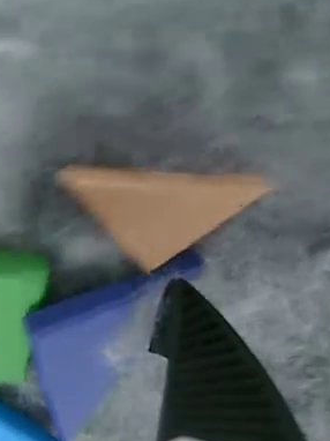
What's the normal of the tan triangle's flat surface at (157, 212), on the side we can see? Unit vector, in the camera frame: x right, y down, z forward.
(0.20, 0.39, -0.90)
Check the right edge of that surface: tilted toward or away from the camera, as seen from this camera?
Away from the camera
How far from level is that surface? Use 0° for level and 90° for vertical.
2°
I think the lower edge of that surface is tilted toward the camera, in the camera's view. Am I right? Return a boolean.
False
